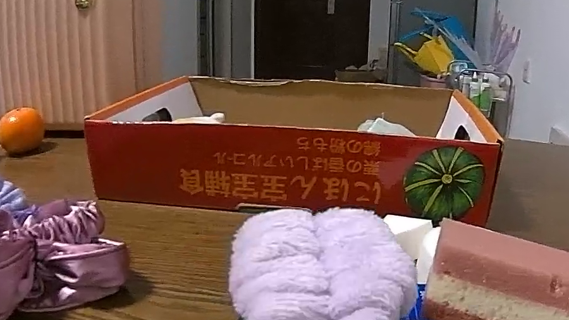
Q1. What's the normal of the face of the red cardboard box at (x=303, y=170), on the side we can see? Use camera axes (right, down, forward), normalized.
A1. x=-0.19, y=0.36, z=-0.91

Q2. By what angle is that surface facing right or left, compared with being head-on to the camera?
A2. Left by 10 degrees.

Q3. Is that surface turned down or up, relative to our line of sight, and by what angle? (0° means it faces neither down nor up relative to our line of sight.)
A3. Down by 22 degrees.

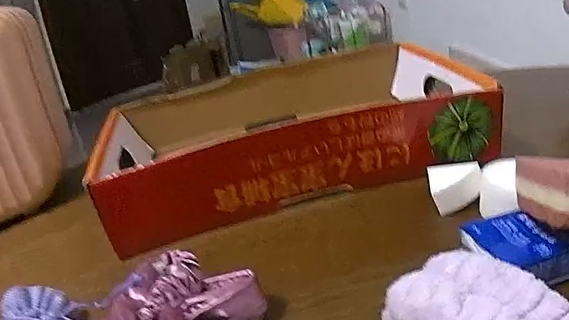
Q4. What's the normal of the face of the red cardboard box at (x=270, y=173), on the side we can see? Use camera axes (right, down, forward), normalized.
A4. x=0.19, y=0.37, z=-0.91

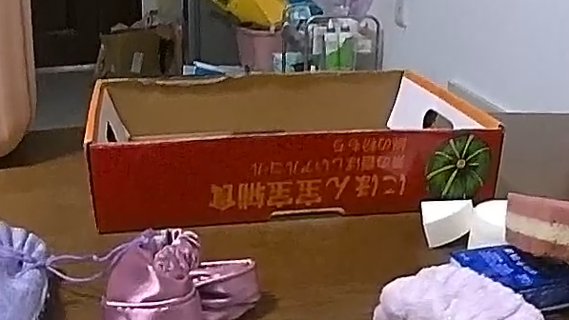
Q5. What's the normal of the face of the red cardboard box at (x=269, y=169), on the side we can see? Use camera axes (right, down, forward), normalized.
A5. x=0.21, y=0.35, z=-0.91

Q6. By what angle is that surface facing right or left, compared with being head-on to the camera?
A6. Right by 12 degrees.

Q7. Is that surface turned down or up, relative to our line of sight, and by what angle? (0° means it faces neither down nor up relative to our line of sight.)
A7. Down by 22 degrees.

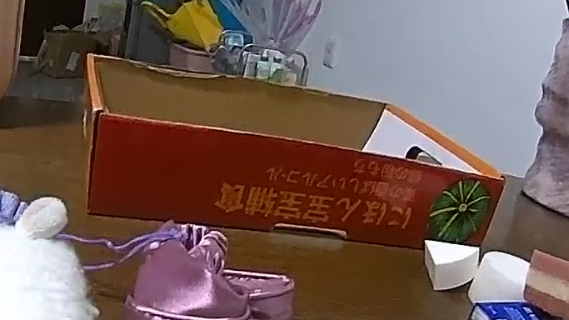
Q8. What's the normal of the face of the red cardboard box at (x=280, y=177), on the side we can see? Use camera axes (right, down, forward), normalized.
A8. x=0.29, y=0.38, z=-0.88

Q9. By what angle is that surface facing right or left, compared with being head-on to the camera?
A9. Right by 18 degrees.

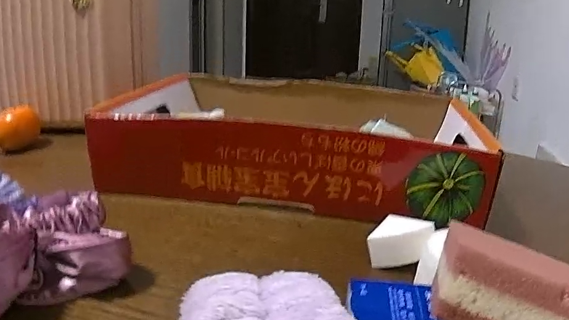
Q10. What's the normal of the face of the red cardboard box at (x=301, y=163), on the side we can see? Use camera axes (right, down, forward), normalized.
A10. x=-0.18, y=0.35, z=-0.92

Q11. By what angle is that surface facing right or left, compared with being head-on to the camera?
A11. Left by 9 degrees.

